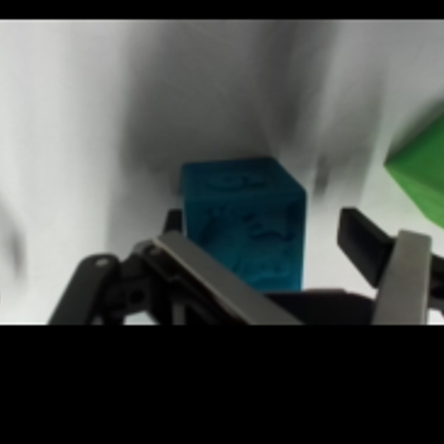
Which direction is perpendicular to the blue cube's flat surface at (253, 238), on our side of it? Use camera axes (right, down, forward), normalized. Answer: (0.11, 0.29, -0.95)
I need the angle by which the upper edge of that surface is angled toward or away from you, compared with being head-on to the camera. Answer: toward me by 21°
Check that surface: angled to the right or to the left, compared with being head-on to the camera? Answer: to the right
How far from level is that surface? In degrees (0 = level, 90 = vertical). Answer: 9°
